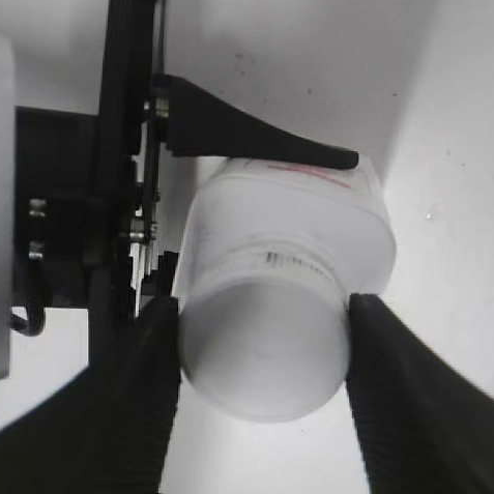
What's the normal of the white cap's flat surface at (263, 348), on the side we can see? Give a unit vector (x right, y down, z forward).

x=-0.14, y=0.31, z=-0.94

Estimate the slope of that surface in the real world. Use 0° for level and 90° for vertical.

5°

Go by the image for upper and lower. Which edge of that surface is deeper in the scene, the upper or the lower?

lower

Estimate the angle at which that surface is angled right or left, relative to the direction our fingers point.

left by 7°

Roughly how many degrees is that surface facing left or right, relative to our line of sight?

left by 7°

